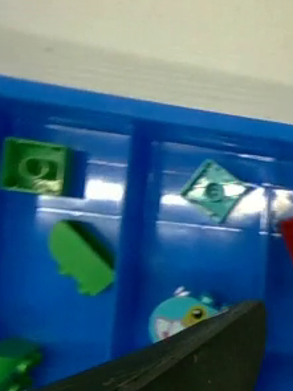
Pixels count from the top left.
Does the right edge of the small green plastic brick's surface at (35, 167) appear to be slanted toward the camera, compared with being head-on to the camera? Yes
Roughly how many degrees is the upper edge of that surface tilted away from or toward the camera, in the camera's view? 2 degrees away
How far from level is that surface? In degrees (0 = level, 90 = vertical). 4 degrees
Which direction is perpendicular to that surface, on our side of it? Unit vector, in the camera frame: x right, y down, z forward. [-0.15, 0.00, -0.99]
